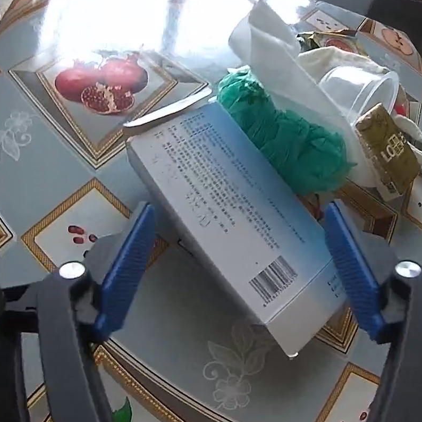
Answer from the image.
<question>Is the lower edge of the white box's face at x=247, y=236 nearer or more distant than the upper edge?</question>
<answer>Nearer.</answer>
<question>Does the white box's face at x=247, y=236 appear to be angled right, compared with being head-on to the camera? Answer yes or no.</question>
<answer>Yes.</answer>
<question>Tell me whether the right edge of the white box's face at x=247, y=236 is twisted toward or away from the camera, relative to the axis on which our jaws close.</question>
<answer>Away.</answer>
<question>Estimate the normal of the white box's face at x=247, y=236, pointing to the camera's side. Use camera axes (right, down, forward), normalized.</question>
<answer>x=0.24, y=-0.36, z=-0.90</answer>
